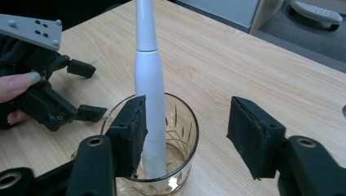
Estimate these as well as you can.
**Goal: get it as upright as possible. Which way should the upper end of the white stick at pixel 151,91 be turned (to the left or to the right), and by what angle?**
turn it left by 6°

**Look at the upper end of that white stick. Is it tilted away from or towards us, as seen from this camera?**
towards

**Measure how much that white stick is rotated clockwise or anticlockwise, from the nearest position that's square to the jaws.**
anticlockwise by 2°

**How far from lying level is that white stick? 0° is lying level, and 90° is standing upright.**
63°

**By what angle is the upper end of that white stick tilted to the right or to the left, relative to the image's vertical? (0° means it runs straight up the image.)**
left by 5°

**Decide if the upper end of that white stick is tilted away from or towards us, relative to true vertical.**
away

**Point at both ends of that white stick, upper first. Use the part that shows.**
143,0 and 158,177

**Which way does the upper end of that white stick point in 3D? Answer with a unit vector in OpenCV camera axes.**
x=-0.03, y=-0.90, z=-0.43

